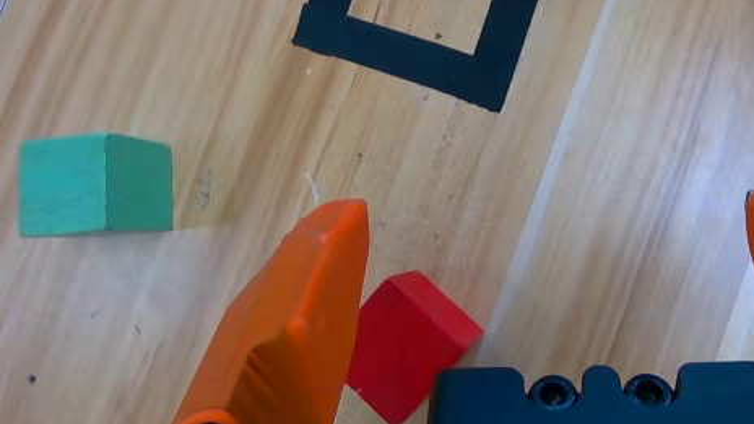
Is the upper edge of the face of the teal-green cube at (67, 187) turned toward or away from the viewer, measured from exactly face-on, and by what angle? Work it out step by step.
Normal (right, down, forward): (-0.35, -0.04, -0.94)
Result: 6° away from the viewer
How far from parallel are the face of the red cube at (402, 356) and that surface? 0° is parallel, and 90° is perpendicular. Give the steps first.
Normal (right, down, forward): (-0.35, -0.03, -0.94)
Other normal: (-0.35, -0.04, -0.94)
Result: 1°
